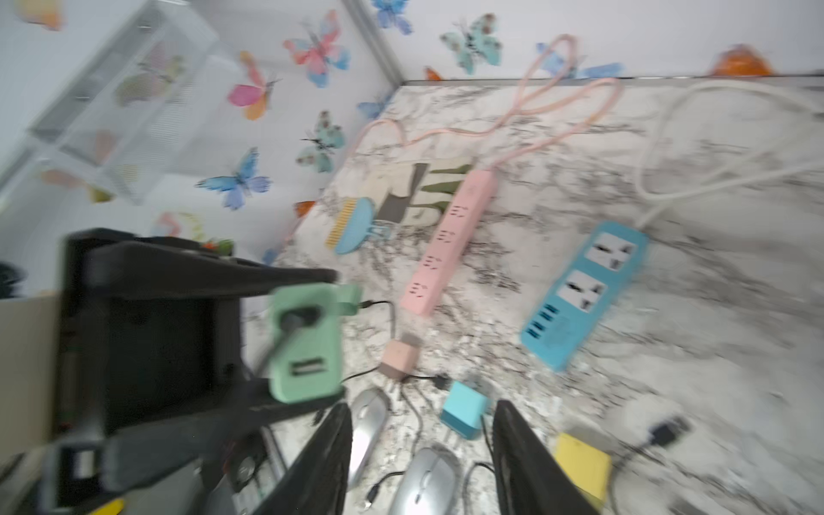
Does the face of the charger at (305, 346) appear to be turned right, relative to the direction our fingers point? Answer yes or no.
yes
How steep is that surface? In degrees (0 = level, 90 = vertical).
55 degrees
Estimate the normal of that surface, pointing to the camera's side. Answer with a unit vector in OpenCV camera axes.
[0.32, -0.09, -0.94]
